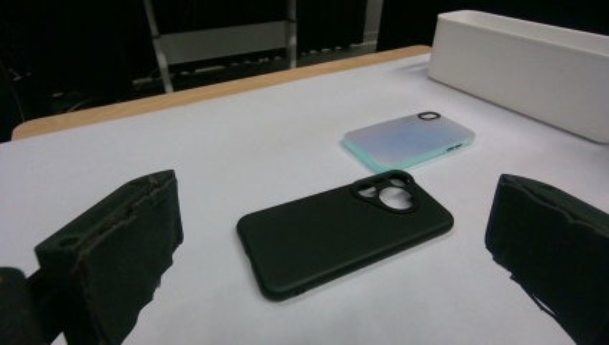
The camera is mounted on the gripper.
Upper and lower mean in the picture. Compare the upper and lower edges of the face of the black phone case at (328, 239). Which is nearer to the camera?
Lower.
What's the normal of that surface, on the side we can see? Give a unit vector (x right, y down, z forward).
x=0.03, y=-0.78, z=-0.62
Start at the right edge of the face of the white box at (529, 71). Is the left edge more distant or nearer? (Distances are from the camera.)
More distant.
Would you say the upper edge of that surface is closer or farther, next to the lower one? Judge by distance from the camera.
Closer.
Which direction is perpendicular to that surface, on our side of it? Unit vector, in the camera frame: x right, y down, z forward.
x=-0.81, y=0.39, z=-0.44
